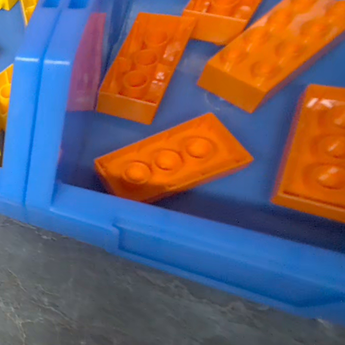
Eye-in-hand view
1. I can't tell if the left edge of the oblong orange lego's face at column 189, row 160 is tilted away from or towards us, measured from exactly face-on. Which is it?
Towards.
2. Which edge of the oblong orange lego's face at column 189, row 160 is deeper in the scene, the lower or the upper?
Upper.
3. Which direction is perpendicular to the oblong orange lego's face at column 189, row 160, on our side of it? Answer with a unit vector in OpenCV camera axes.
x=0.27, y=-0.43, z=-0.86
